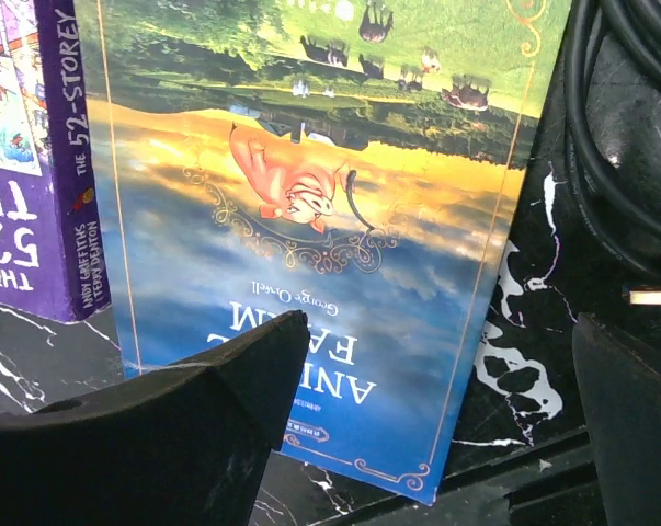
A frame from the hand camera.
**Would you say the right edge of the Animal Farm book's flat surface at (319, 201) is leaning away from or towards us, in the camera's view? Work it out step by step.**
Normal (right, down, forward): [-0.39, 0.40, -0.83]
Result: Towards us.

